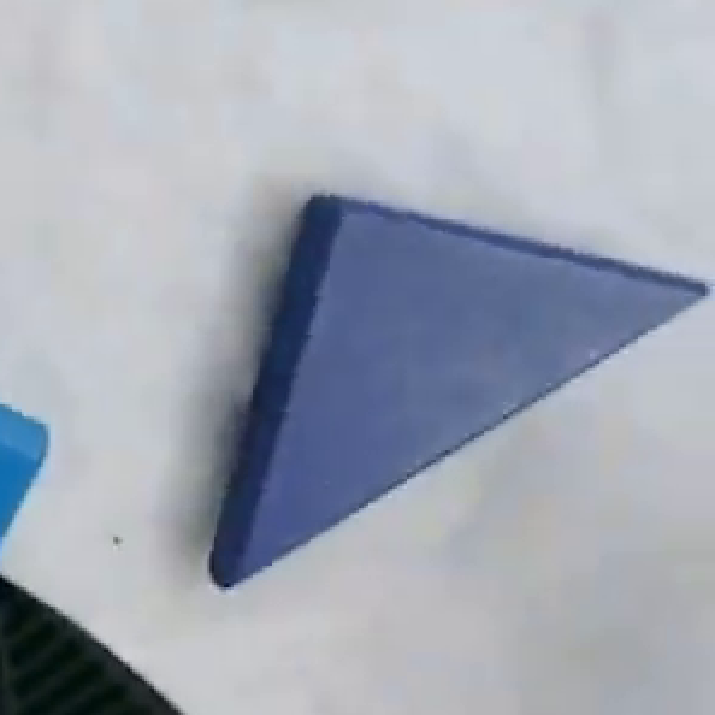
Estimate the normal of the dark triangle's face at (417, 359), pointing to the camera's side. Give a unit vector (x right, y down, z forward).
[0.41, 0.28, -0.87]
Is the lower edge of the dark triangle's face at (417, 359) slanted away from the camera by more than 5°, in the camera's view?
yes
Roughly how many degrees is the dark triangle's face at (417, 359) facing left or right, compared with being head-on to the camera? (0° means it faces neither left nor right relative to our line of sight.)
right by 28°
